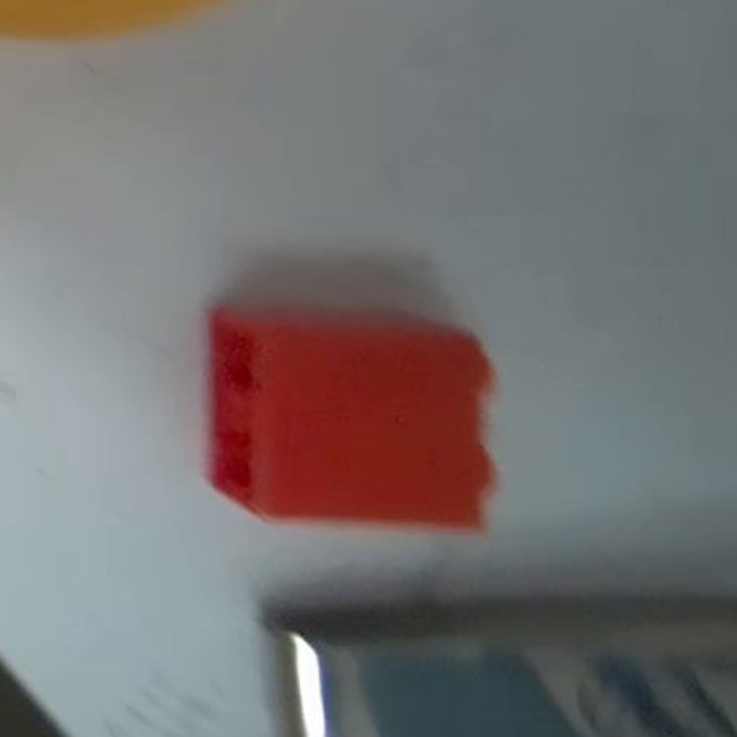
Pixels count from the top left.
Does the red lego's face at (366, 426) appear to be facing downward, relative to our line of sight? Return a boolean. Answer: True
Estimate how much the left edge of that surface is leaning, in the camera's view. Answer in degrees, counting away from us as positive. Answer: -36
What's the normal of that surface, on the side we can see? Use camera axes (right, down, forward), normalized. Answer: x=0.58, y=0.16, z=-0.80
